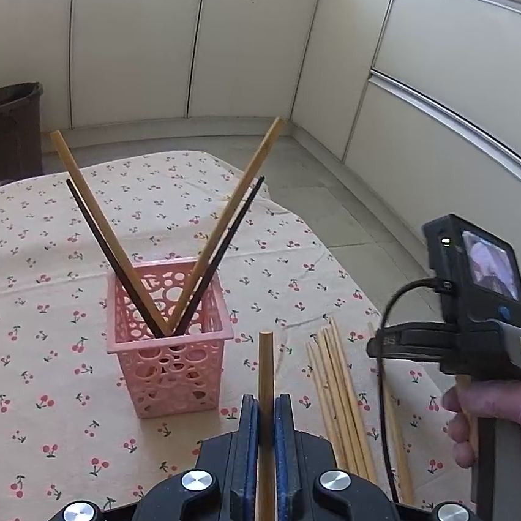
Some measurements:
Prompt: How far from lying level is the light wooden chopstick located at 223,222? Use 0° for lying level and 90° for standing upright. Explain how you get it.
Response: Ends: upper 282,118; lower 169,329
Axis, lower to upper (right, down, forward): x=0.48, y=-0.87, z=-0.10
Up: x=0.16, y=-0.75, z=-0.64
Result: 53 degrees.

